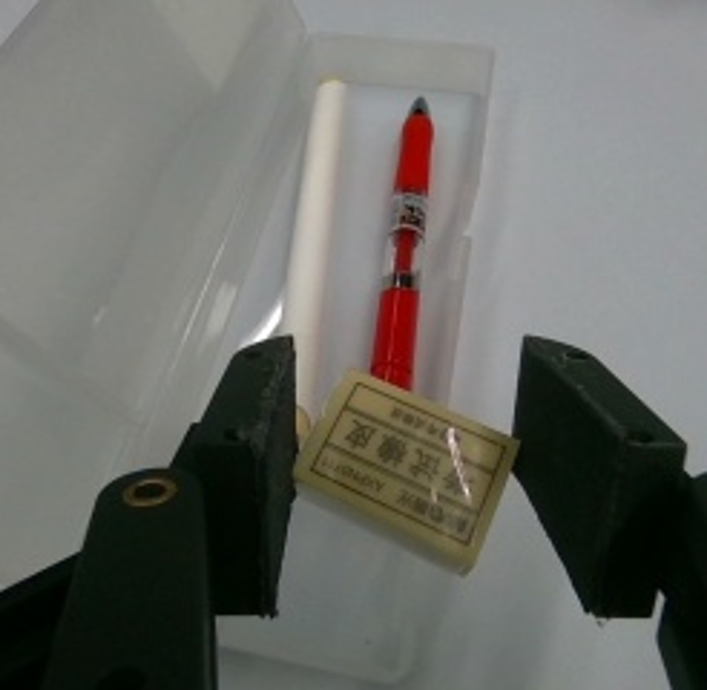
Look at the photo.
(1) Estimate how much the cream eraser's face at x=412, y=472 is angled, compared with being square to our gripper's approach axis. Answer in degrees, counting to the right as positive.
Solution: 0
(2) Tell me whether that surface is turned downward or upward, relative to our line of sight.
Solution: Upward
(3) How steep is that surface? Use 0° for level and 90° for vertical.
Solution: 9°
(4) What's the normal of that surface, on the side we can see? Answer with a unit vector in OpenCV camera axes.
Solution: [0.00, -0.39, -0.92]
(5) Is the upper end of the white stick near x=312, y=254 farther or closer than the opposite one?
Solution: Farther
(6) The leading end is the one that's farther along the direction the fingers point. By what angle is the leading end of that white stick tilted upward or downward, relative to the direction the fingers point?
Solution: Upward by 41°
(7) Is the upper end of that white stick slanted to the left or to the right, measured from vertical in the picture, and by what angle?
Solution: To the right by 6°
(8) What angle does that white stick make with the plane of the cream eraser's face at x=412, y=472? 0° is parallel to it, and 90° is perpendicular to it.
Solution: 9°
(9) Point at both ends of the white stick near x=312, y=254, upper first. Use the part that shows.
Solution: x=329, y=80 and x=296, y=416
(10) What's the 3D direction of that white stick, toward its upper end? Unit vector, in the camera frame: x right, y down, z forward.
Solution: [0.04, -0.85, 0.53]
